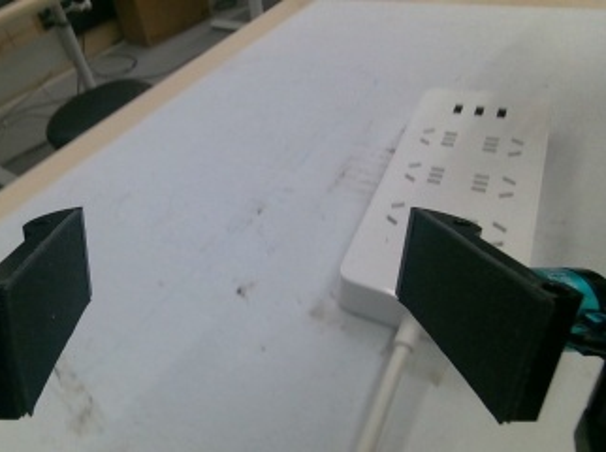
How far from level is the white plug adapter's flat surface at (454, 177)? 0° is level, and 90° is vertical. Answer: 1 degree
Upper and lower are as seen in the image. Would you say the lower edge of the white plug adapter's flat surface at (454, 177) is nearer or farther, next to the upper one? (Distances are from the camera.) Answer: nearer
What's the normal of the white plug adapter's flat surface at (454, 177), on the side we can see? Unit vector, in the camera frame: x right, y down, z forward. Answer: x=-0.04, y=-0.70, z=-0.72
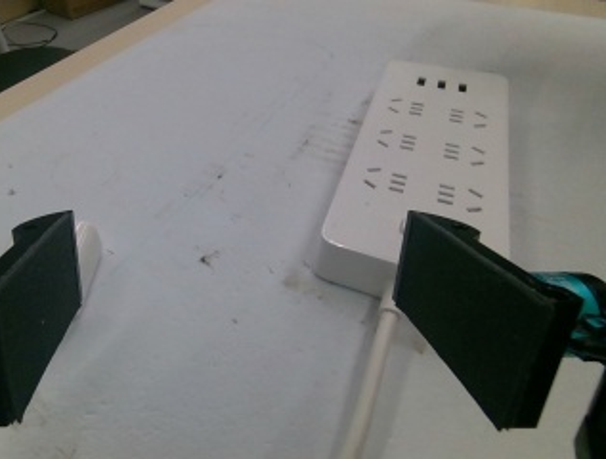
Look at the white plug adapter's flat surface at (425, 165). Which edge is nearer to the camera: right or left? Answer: left
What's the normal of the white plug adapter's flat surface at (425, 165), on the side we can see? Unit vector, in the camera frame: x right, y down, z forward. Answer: x=0.13, y=-0.68, z=-0.72
